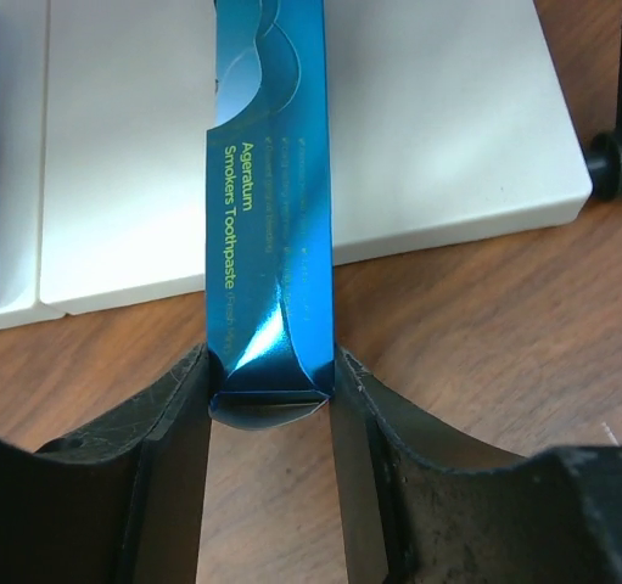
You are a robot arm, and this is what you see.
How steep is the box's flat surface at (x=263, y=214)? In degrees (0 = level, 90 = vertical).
10 deg
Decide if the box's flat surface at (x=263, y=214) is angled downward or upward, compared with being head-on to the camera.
up
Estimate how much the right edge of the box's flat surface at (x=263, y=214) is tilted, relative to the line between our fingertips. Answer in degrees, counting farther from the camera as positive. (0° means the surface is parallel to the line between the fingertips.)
-7
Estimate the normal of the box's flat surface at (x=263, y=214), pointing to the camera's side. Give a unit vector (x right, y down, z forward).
x=-0.05, y=-0.19, z=-0.98
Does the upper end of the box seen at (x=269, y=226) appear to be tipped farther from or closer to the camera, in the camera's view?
farther
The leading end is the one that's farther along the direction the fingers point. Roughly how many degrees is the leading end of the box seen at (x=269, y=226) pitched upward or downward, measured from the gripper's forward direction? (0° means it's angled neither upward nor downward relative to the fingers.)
30 deg up
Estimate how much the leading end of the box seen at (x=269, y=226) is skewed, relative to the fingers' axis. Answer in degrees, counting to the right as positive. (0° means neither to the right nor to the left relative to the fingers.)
0
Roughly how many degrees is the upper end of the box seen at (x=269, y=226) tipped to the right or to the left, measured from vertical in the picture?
1 deg right
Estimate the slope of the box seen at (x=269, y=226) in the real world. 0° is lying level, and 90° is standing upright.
3 deg
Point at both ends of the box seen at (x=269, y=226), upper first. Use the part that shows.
(x=271, y=0) and (x=267, y=427)
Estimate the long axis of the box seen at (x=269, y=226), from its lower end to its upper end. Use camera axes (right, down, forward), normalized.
x=-0.01, y=-0.98, z=0.19
